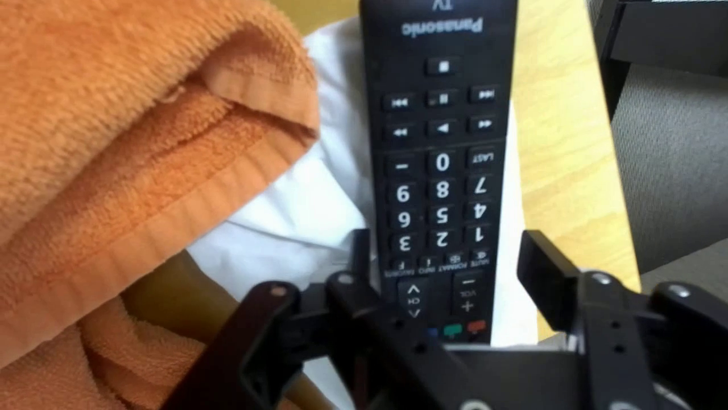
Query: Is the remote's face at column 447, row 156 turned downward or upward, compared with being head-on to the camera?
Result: Down.
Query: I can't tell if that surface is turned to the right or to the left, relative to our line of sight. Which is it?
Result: Right.
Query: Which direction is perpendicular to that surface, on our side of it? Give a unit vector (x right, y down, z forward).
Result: x=0.10, y=0.40, z=-0.91
